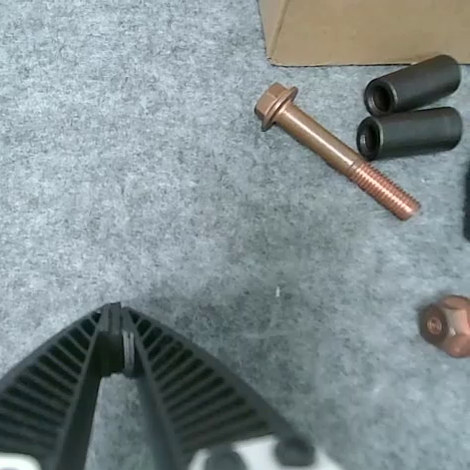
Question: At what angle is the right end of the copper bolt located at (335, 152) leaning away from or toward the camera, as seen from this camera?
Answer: toward by 4 degrees

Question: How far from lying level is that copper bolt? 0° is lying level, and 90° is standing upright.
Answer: 3 degrees

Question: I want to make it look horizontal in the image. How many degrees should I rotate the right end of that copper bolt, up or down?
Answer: turn it up by 38 degrees

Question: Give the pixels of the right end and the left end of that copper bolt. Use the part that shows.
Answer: (414, 213) and (262, 95)

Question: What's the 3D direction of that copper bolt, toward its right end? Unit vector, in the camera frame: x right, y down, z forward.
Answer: (0.74, 0.67, -0.10)

